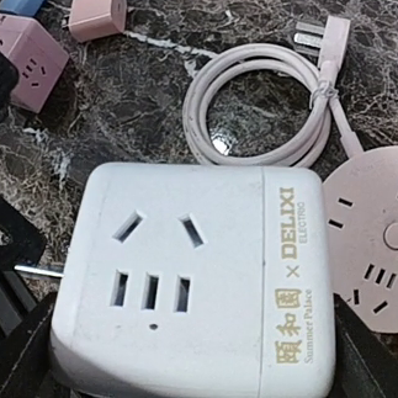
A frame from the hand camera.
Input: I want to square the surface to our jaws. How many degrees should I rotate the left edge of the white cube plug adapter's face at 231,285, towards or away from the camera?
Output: Turn it 5 degrees towards the camera
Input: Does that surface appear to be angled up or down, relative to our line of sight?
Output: Up
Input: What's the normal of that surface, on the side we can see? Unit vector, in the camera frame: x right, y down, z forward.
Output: x=-0.09, y=-0.53, z=-0.85
